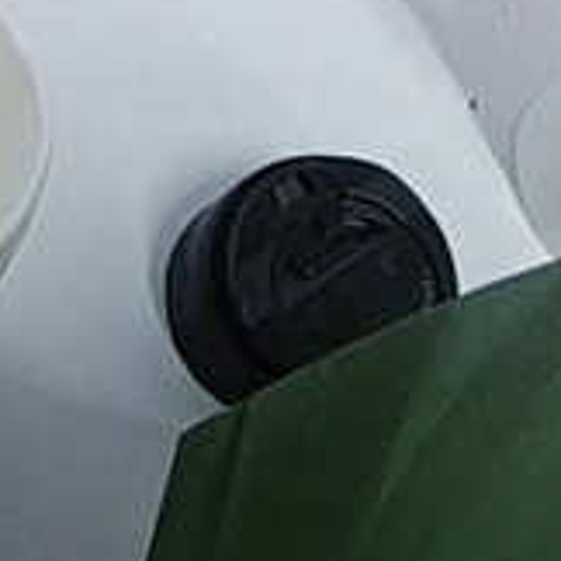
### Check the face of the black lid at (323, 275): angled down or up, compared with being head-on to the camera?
Up.

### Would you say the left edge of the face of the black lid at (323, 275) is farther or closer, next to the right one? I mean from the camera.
Closer.

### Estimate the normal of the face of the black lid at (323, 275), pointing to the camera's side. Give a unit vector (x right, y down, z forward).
[0.39, -0.27, -0.88]

